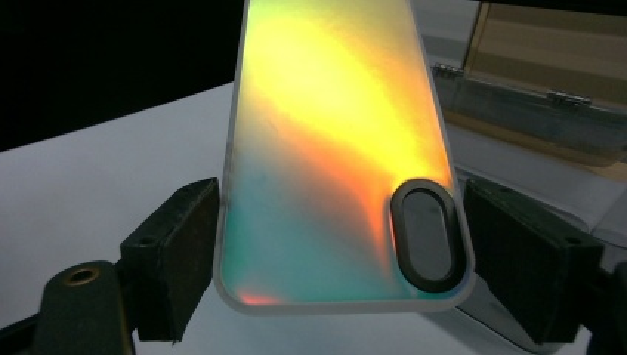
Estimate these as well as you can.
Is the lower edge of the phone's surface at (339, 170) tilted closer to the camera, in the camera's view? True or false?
true

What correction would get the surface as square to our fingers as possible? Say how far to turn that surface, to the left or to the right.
turn it 1° right

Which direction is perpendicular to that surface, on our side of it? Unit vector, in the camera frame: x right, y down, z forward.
(-0.01, -0.34, -0.94)

